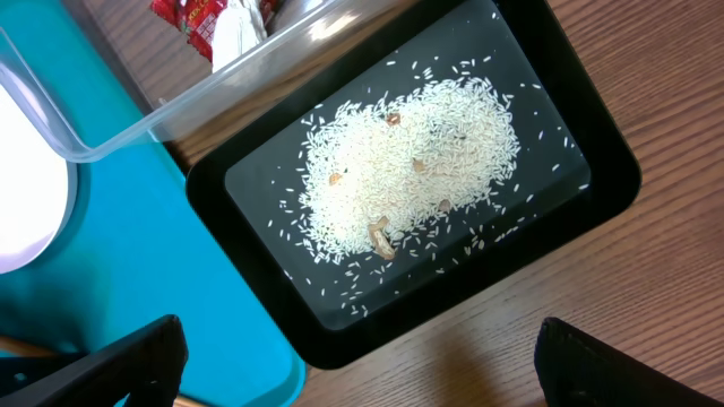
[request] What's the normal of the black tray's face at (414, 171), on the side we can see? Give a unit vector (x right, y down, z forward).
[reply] (-0.07, 0.18, -0.98)
